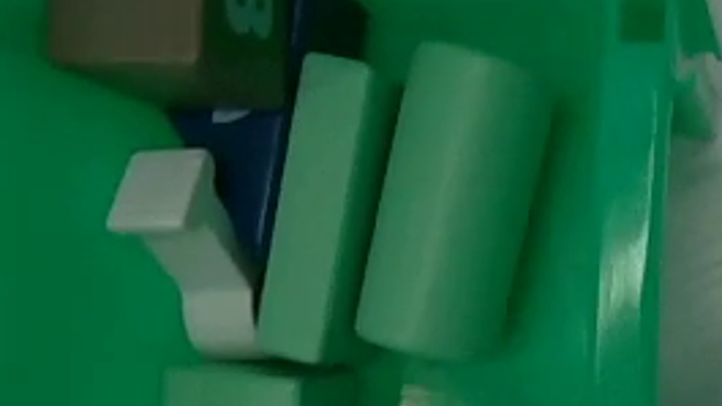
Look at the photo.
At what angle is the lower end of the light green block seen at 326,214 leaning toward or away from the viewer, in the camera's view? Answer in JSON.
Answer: {"direction": "toward", "degrees": 3}
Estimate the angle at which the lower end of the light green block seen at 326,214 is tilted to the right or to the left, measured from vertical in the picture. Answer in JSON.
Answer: {"direction": "left", "degrees": 11}
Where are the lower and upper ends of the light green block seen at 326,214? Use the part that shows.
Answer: 297,361 and 356,62
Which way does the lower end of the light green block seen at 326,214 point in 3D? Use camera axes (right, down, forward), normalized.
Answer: [-0.22, 0.97, -0.06]
